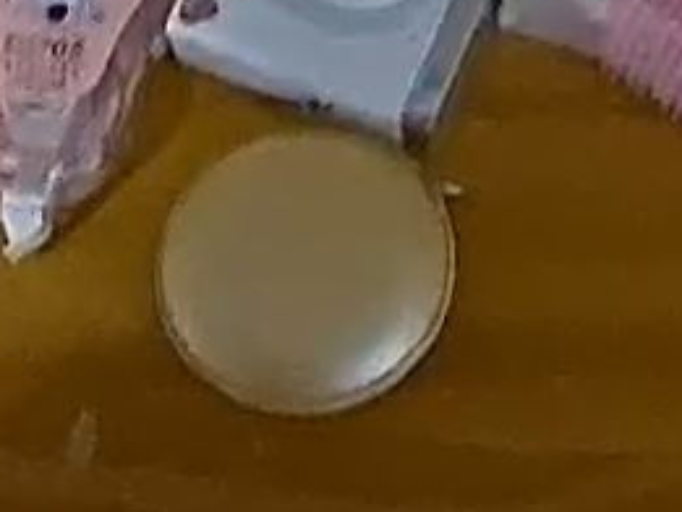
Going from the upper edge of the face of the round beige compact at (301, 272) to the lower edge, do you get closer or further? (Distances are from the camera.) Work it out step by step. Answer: Normal (right, down, forward): (-0.09, -0.25, -0.96)
Result: closer
